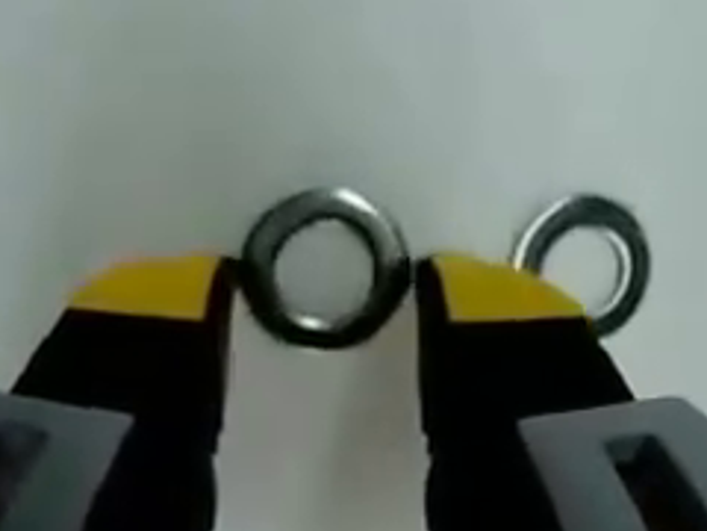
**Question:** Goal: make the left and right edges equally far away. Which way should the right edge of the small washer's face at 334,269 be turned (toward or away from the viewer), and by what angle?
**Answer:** Turn it 2° toward the viewer

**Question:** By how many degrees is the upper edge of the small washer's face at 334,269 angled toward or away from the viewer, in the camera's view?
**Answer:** 6° toward

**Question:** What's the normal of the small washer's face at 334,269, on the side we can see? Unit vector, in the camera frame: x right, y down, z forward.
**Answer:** [0.07, 0.10, -0.99]

